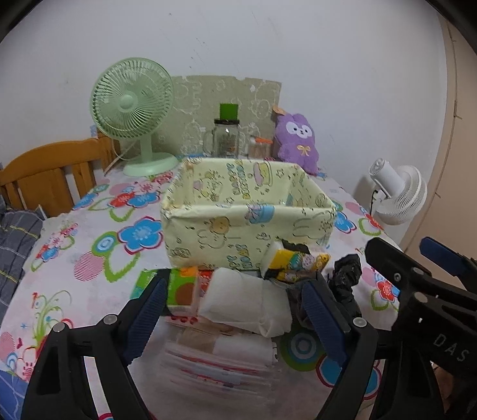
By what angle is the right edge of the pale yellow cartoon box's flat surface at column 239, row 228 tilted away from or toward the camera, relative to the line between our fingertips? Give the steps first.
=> Normal (right, down, forward): (0.11, 0.57, -0.81)
Line between the fingertips: (1.00, 0.01, 0.04)
Result: Away by 5°.
